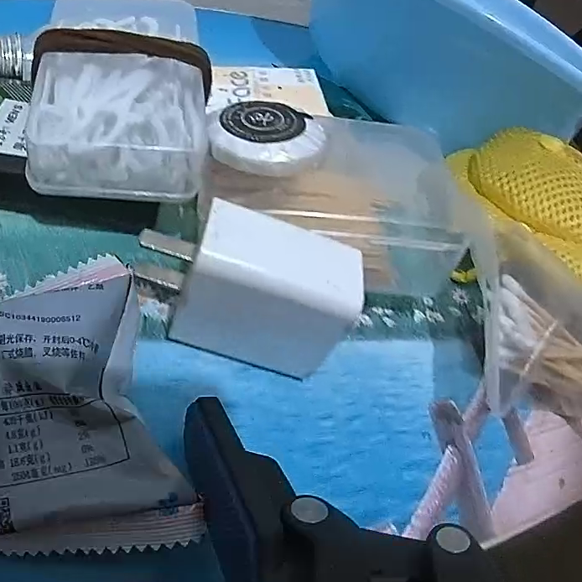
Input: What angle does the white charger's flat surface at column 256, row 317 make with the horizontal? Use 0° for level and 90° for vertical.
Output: 89 deg
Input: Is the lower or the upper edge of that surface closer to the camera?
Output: Upper
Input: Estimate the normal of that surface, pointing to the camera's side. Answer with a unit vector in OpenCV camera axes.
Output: [-0.05, 0.74, -0.67]
